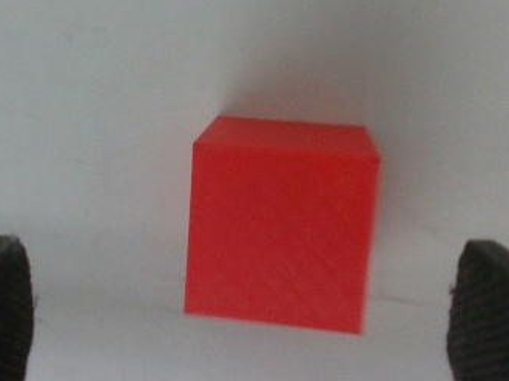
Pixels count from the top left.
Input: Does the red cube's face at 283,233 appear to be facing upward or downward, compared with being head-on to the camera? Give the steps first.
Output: Normal (right, down, forward): (-0.07, 0.27, -0.96)
Result: downward
